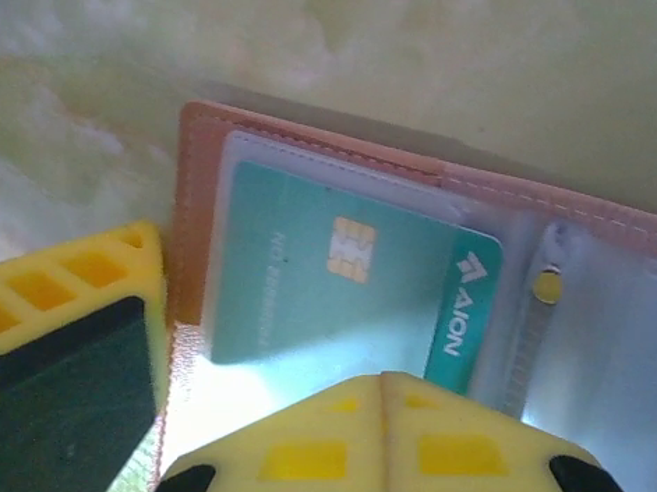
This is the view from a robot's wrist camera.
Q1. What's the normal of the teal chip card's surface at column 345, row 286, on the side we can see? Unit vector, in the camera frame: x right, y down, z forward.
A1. [-0.52, 0.20, -0.83]

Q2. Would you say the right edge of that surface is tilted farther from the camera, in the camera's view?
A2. Nope.

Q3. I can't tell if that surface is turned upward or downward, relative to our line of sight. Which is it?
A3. Down.

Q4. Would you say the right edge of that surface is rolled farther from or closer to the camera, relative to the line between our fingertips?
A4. Closer.

